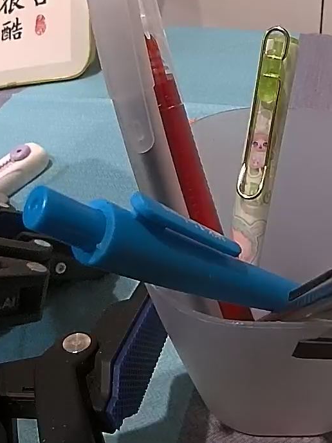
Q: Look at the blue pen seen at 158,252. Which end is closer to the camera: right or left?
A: Left.
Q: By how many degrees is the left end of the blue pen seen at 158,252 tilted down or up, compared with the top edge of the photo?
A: 20 degrees up.
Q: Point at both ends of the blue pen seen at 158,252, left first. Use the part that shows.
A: 27,197 and 294,296
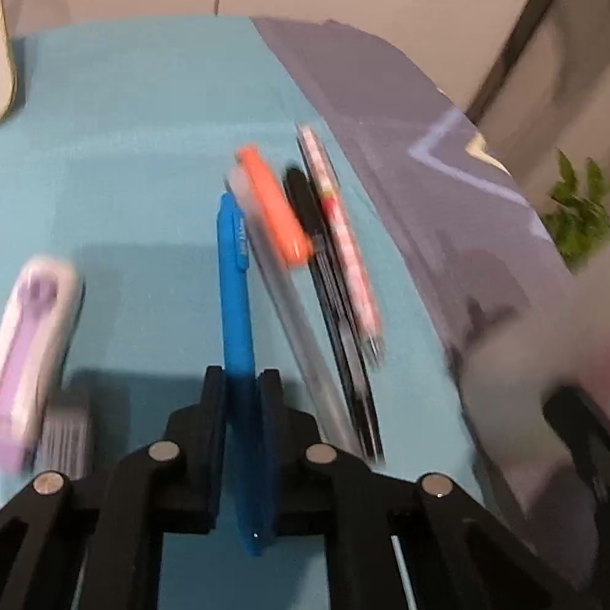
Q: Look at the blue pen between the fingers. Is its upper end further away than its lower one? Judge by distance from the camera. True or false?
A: True.
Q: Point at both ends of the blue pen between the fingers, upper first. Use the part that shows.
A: 227,192 and 256,555
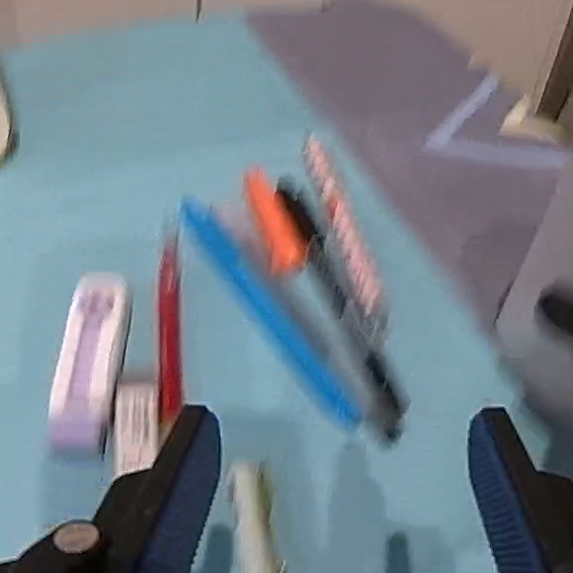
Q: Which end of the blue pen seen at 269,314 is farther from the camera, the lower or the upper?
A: Upper.
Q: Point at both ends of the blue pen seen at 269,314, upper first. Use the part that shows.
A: 185,200 and 357,426
